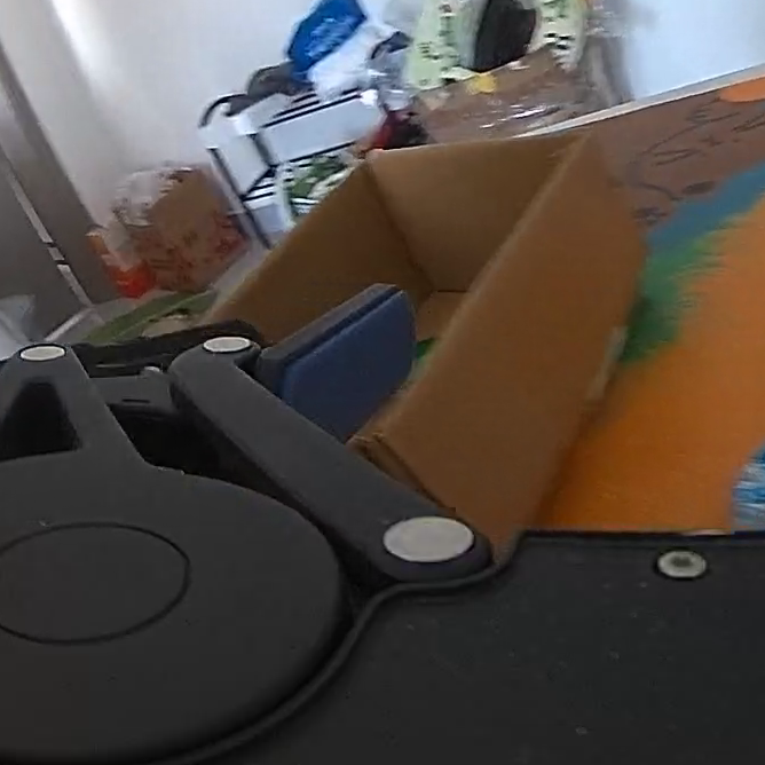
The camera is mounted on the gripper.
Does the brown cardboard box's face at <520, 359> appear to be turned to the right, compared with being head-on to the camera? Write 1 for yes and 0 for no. 1
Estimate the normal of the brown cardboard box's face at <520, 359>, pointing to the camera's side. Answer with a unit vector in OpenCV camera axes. [0.66, -0.04, -0.75]
